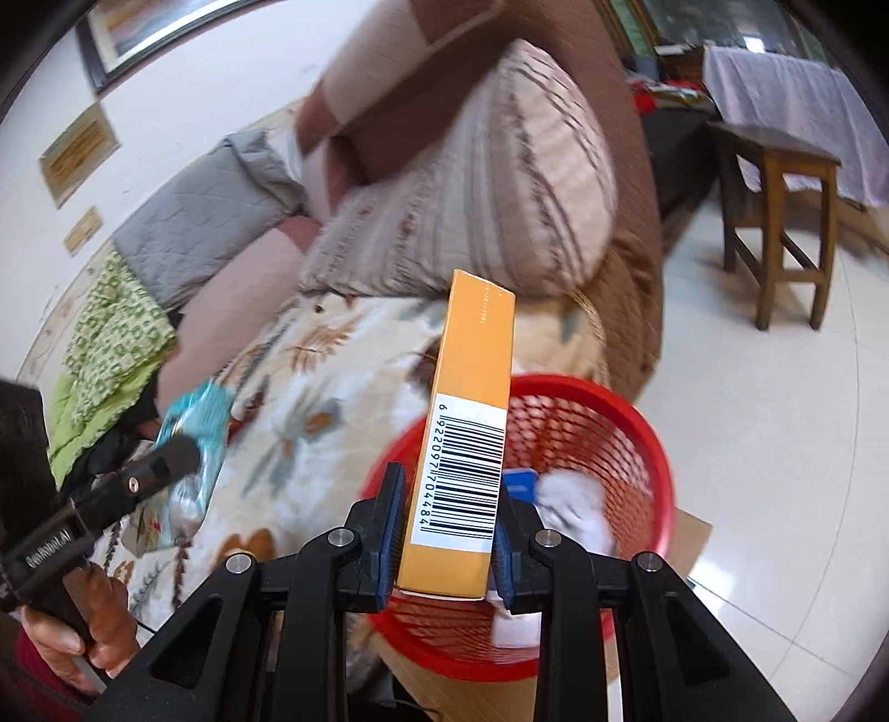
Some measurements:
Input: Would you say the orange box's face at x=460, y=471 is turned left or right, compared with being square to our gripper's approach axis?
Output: right
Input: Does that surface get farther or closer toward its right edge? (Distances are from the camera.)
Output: farther
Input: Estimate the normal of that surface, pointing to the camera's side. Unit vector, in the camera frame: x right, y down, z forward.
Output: x=0.23, y=-0.43, z=-0.87
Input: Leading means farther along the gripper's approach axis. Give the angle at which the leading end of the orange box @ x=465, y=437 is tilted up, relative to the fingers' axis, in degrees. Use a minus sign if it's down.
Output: 51
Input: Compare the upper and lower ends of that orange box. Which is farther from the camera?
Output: the upper end
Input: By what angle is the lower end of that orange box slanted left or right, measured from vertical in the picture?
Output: left by 8 degrees
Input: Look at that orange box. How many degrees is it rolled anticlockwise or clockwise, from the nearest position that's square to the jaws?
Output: clockwise by 11 degrees
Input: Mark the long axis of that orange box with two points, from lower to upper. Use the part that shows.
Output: x=441, y=599 and x=485, y=273
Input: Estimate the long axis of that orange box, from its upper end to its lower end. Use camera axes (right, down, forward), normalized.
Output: x=-0.15, y=0.87, z=-0.46
